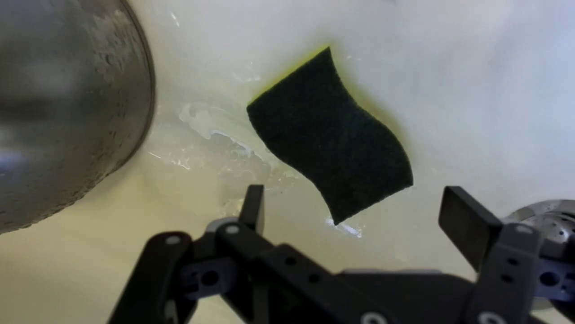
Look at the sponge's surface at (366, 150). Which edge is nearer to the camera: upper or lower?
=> The upper edge.
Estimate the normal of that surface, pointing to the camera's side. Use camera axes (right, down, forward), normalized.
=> (-0.11, 0.32, -0.94)
